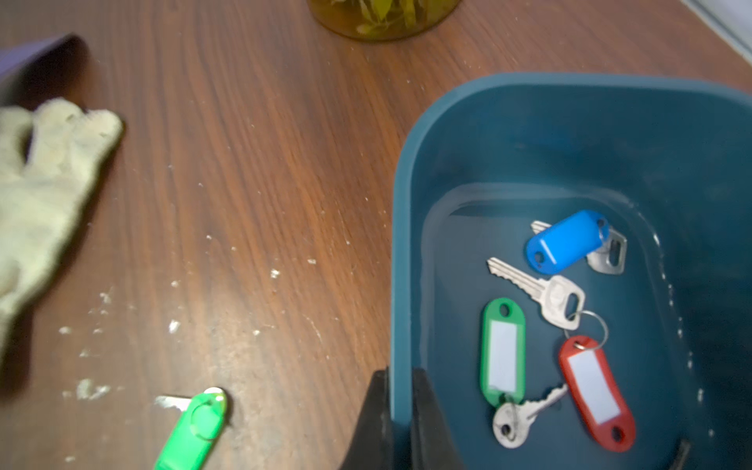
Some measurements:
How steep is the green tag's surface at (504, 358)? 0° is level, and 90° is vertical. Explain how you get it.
Normal (right, down, forward): (-0.09, -0.27, -0.96)
Up: (-0.10, -0.32, -0.94)
Result: 3 degrees

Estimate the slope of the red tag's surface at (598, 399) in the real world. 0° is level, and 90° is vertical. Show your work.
Normal (right, down, forward): (-0.10, -0.27, -0.96)
Up: (-0.10, -0.32, -0.94)
Result: 3 degrees

